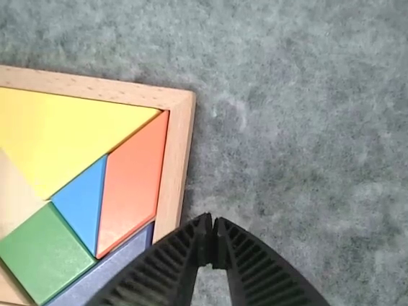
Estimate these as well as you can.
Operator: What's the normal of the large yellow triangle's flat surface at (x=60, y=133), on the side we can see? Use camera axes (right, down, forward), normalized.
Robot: [-0.14, -0.04, -0.99]
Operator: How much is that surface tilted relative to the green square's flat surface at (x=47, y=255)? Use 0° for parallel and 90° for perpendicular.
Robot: 2 degrees
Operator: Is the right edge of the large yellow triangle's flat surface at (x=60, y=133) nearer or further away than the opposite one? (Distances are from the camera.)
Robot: nearer
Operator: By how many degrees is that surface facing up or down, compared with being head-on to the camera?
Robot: 5 degrees up
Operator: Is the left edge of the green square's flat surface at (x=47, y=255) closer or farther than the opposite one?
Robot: farther
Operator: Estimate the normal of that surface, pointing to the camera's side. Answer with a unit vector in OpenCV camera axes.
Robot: [-0.16, -0.02, -0.99]
